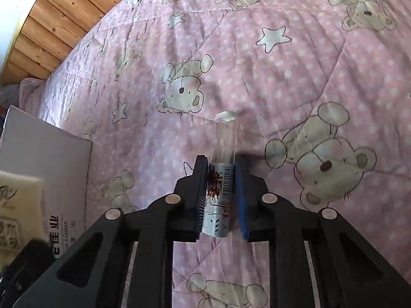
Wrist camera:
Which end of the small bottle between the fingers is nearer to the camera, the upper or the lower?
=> Lower.
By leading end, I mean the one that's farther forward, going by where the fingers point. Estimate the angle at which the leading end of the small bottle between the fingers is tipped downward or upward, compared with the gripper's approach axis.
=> 45° up.
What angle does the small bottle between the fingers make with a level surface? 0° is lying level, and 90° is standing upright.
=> 8°.
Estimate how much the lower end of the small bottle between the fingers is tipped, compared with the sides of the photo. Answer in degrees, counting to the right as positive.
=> -5
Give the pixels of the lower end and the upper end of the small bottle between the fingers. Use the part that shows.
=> column 215, row 237 and column 227, row 111
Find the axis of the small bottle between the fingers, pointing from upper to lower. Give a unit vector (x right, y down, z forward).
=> (-0.12, 0.95, -0.30)
